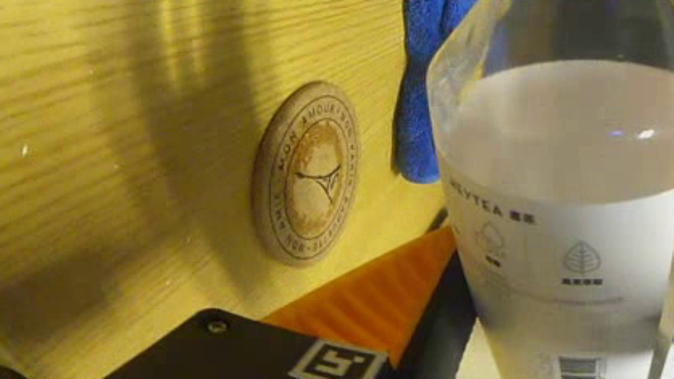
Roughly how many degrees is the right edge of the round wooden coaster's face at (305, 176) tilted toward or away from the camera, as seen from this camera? 57 deg away
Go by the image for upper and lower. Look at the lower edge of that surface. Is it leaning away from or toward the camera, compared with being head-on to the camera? Away
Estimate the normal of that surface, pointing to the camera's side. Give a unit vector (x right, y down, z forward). (0.85, 0.25, -0.47)
